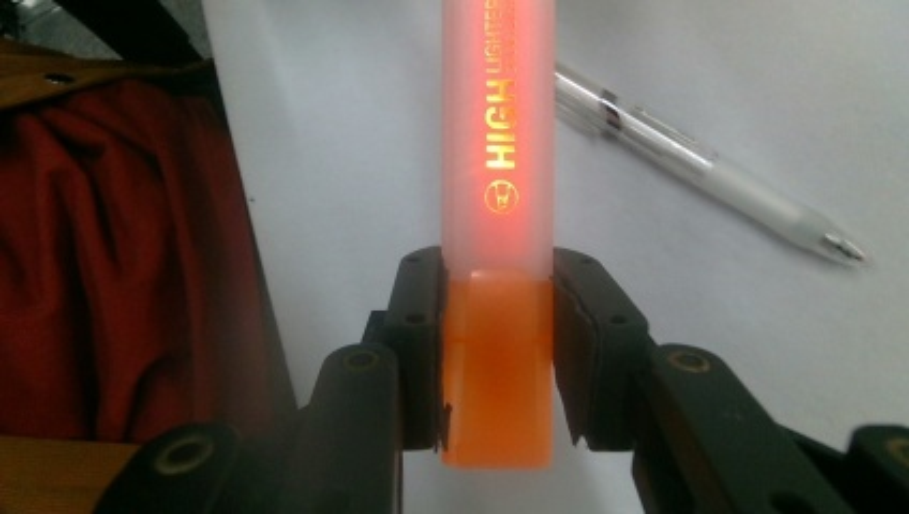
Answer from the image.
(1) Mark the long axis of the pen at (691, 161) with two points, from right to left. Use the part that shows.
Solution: (863, 263) and (549, 77)
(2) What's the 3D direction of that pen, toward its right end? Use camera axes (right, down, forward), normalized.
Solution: [0.79, 0.57, -0.21]
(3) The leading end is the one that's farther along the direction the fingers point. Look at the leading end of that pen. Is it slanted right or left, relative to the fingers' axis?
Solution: Left.
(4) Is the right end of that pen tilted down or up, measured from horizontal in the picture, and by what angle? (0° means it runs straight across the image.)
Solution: Down by 31°.
